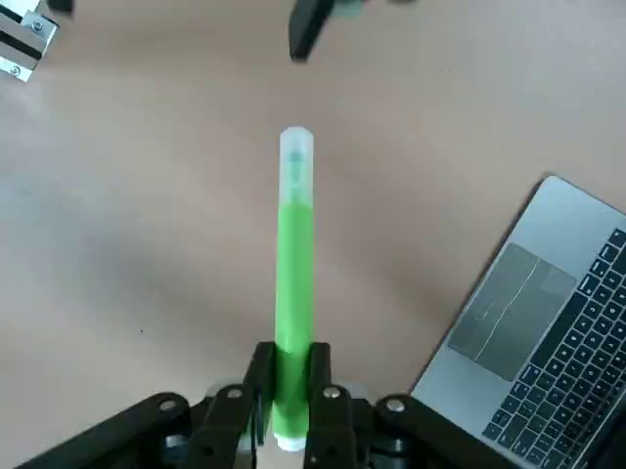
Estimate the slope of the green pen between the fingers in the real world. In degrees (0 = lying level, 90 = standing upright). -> 9°
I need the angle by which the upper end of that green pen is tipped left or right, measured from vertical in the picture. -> right by 2°
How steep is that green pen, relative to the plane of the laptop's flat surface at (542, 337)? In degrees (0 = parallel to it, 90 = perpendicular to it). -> 9°
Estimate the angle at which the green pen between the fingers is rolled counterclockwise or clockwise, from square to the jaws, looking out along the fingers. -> clockwise by 1°
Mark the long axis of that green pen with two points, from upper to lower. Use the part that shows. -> (298, 127) and (289, 450)
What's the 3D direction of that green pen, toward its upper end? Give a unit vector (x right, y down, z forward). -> [0.02, -0.99, 0.10]
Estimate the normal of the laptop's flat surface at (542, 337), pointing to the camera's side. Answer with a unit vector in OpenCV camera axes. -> [-0.08, 0.06, -0.99]
